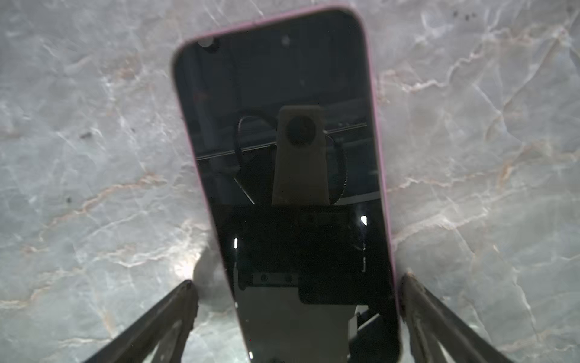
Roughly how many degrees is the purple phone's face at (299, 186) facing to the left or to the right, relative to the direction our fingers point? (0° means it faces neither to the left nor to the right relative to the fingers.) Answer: left by 2 deg
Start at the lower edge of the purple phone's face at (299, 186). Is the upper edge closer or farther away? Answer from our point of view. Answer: closer
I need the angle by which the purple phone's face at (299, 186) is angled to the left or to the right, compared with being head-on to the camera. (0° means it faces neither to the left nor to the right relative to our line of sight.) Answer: 0 deg
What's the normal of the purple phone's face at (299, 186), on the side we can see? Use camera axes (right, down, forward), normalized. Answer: (-0.05, 0.17, -0.98)
